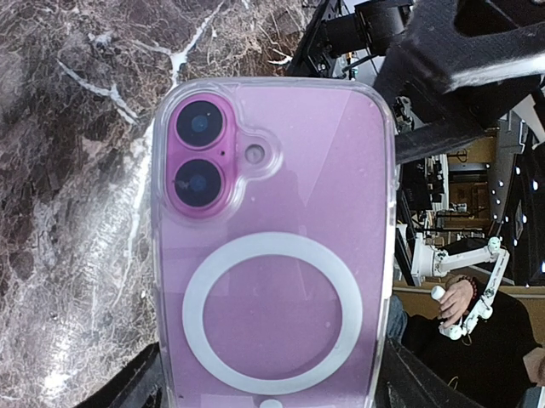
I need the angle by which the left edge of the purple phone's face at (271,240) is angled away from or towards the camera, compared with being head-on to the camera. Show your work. Normal (right, down, forward): [0.01, 0.02, -1.00]
Result: Towards by 1 deg
